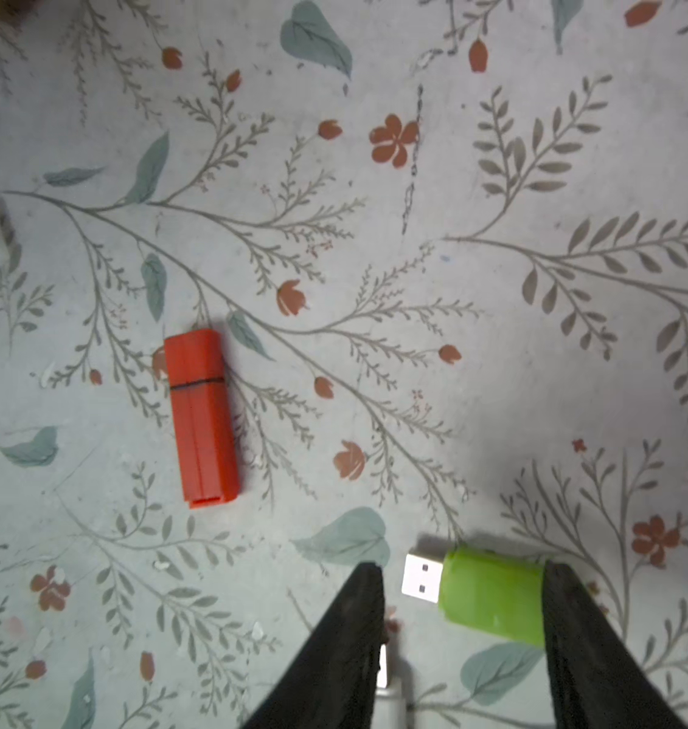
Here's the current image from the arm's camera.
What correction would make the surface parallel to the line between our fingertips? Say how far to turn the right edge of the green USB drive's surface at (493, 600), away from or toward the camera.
turn it 6° away from the camera
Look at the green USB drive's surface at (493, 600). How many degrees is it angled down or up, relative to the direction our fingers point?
29° up
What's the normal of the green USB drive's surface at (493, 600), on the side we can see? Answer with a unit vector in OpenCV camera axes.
(-0.37, -0.03, -0.93)
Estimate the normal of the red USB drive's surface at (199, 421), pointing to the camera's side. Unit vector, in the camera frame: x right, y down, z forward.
(-0.42, -0.01, -0.91)
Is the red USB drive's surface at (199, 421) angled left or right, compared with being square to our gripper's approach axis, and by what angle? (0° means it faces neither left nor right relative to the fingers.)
9° left
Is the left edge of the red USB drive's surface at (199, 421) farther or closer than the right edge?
farther
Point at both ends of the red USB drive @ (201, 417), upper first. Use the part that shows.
(191, 329) and (212, 506)
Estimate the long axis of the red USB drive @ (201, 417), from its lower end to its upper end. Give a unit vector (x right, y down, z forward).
(-0.13, -0.99, 0.07)
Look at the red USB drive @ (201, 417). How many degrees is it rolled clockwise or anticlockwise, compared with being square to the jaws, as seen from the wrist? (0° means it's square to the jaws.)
10° anticlockwise
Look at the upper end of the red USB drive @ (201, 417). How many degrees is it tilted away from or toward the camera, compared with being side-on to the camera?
0°
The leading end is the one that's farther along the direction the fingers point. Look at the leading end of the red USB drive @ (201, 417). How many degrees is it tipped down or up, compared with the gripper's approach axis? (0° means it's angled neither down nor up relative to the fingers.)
61° up
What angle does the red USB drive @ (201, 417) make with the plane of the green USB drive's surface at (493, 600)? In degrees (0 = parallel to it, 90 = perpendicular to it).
1°
